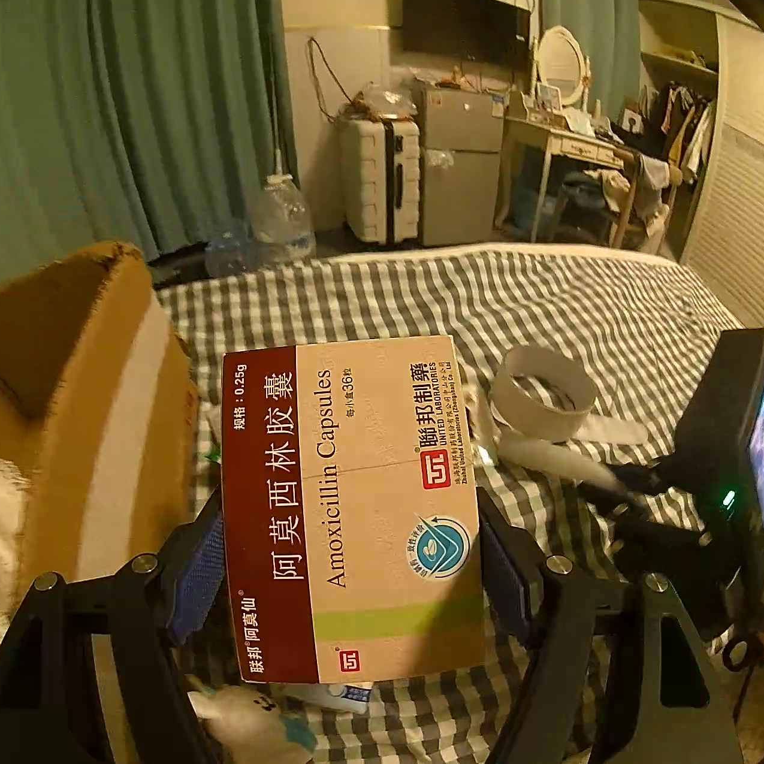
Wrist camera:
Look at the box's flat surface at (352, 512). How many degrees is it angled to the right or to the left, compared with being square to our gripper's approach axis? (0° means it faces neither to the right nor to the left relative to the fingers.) 2 deg left.
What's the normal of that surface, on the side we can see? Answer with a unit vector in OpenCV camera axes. x=0.07, y=-0.31, z=-0.95
